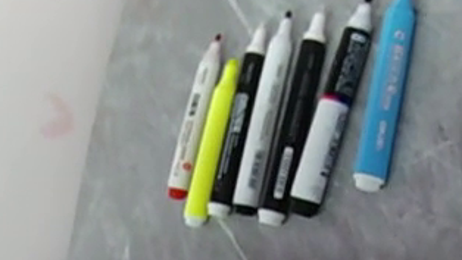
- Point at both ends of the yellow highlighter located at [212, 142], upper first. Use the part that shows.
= [233, 59] and [192, 226]
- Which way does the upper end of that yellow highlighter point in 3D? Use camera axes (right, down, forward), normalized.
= (0.22, -0.95, 0.23)
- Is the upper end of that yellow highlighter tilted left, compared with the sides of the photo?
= no
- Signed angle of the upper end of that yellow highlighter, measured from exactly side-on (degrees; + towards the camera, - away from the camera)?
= -12
